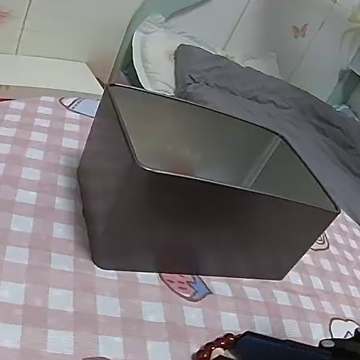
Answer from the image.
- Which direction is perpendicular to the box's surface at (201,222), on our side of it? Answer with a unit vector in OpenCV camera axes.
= (0.29, 0.61, -0.73)
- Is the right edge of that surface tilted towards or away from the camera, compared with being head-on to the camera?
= Away.
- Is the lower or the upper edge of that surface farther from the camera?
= Lower.
